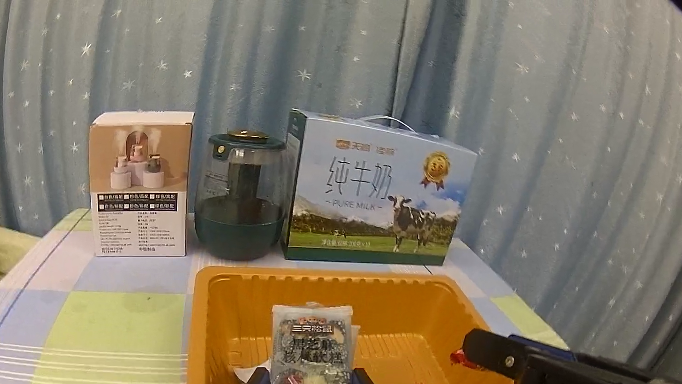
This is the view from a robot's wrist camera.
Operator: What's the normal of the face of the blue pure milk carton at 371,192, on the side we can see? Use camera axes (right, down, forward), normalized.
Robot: x=0.30, y=0.29, z=-0.91
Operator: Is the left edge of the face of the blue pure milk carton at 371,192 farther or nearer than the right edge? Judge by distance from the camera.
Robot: nearer
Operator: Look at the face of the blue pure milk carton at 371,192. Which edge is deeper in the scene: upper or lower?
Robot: the lower edge
